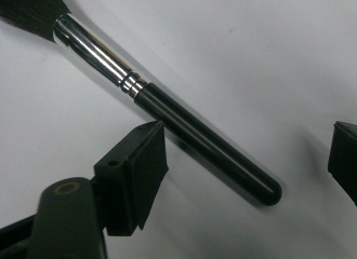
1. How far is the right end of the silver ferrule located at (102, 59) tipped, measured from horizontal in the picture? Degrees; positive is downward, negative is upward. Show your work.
Ends: right (140, 90); left (56, 21)
Result: 39
